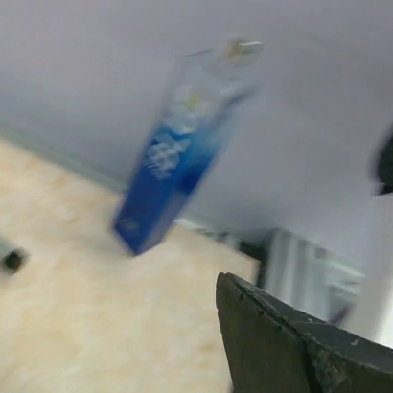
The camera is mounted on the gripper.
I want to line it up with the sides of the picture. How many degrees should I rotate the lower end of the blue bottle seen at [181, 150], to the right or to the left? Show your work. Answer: Ends: lower [128, 251]; upper [242, 35]
Result: Turn it right by 28 degrees
